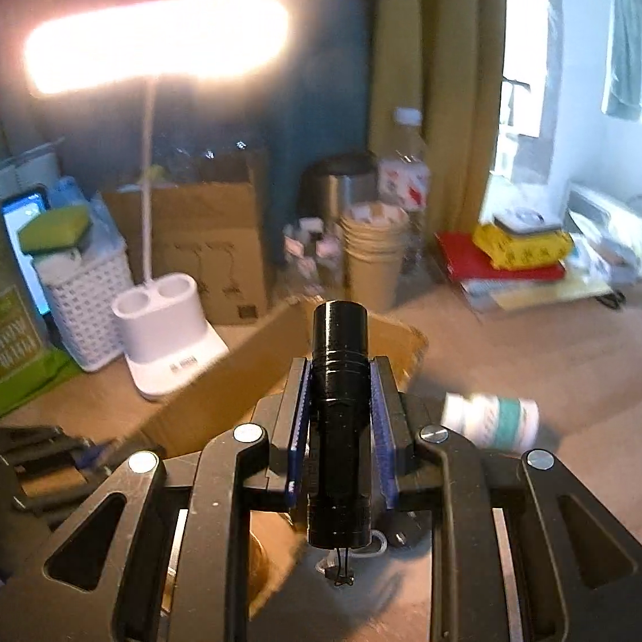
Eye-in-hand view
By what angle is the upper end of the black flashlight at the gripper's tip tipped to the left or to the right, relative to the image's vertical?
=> 0 deg
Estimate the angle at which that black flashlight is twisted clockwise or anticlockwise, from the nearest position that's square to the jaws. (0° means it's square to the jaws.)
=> 0 deg
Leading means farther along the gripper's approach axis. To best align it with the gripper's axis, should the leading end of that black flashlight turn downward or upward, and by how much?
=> Turn it downward by 46 deg
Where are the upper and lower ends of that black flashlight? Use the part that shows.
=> (x=339, y=301) and (x=340, y=548)
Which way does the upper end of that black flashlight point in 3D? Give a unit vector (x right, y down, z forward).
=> (0.02, -0.93, 0.37)
